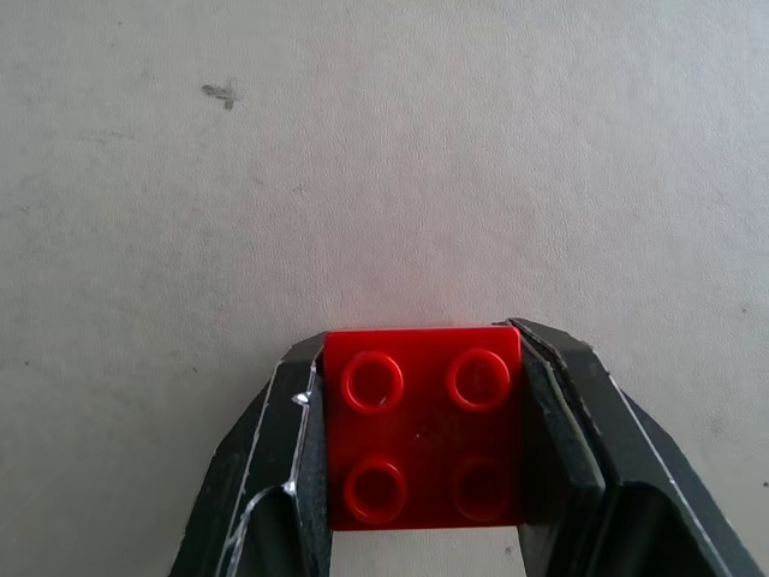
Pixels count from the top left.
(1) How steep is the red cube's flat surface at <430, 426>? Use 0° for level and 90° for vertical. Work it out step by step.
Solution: Normal (right, down, forward): (-0.03, -0.09, -1.00)
Up: (0.08, -0.12, -0.99)
Result: 7 degrees
